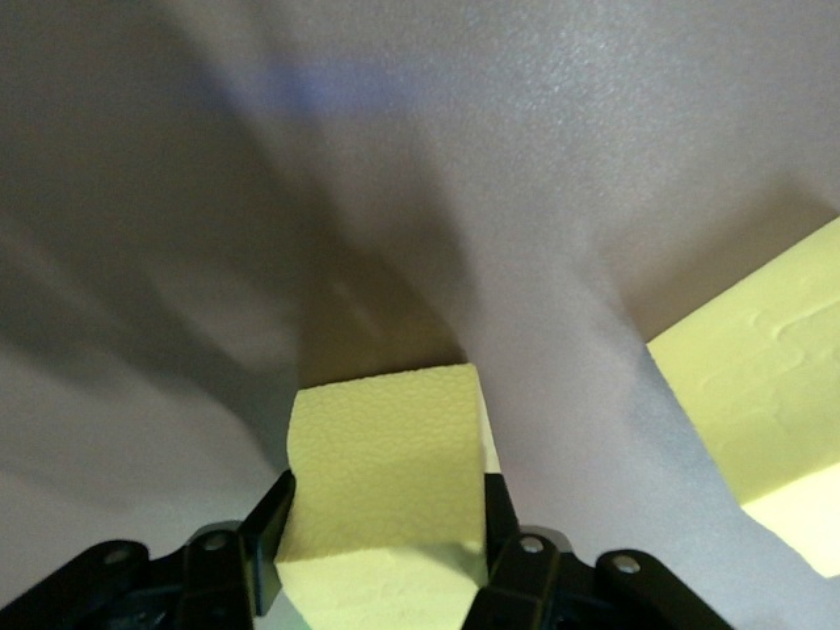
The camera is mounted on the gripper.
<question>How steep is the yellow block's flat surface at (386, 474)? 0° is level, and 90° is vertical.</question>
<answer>87°</answer>
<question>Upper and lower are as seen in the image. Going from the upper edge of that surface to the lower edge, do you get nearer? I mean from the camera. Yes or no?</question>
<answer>yes</answer>
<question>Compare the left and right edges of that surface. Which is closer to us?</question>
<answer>right</answer>
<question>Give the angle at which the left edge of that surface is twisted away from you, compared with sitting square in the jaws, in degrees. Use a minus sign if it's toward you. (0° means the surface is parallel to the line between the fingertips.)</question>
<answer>11</answer>
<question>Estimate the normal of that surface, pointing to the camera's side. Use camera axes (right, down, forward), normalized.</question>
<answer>x=-0.21, y=-0.74, z=-0.64</answer>
